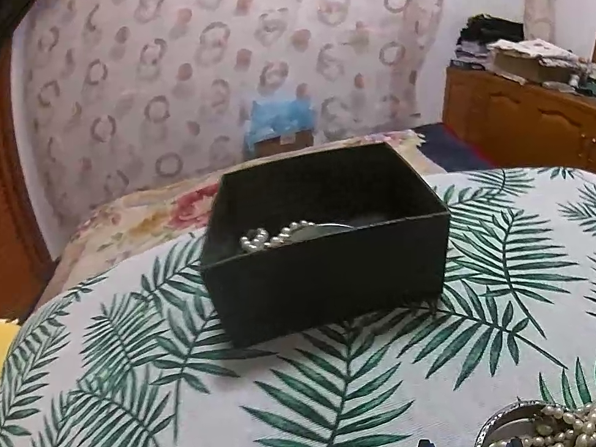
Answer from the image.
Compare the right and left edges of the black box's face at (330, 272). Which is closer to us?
Left
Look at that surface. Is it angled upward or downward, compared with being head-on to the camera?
Down
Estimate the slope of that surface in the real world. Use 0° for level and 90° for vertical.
89 deg
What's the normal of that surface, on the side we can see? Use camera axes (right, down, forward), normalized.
(0.10, 0.48, -0.87)
